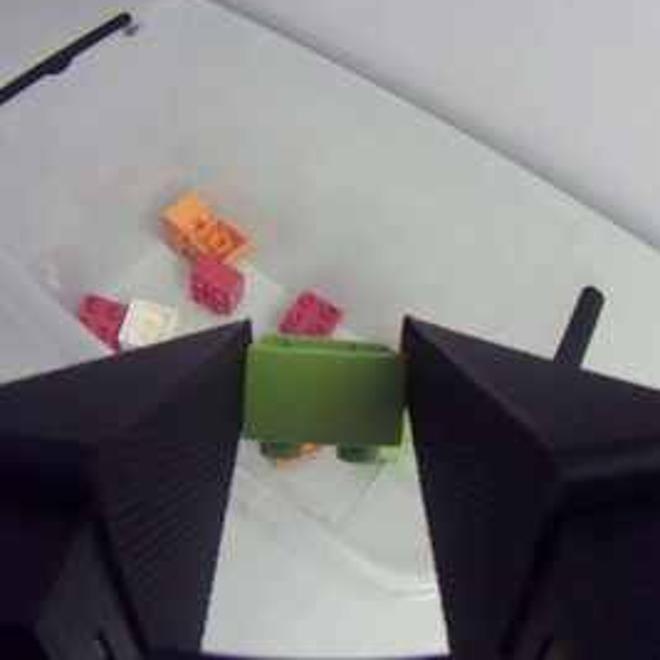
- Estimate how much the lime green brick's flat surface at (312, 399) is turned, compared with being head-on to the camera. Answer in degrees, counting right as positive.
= 0
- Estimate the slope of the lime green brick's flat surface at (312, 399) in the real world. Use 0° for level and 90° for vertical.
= 38°
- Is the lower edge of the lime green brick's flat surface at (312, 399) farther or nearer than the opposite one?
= farther
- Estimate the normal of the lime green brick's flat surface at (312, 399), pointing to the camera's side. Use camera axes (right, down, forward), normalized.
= x=0.02, y=0.21, z=-0.98
